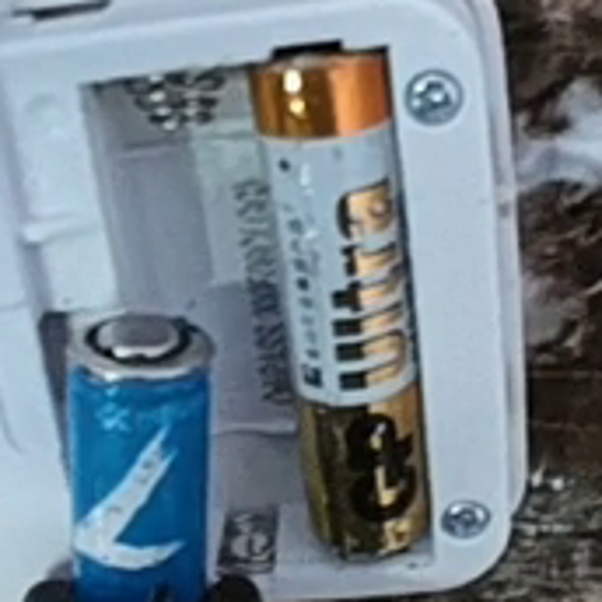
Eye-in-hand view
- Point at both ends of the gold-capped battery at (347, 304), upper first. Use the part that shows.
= (313, 53) and (376, 556)
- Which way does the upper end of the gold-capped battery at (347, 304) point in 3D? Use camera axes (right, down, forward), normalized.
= x=-0.13, y=-0.89, z=-0.44
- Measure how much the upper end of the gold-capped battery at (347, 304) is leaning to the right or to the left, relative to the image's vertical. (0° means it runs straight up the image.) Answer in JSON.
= {"direction": "left", "degrees": 7}
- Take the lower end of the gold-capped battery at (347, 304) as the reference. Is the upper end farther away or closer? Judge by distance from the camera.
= closer
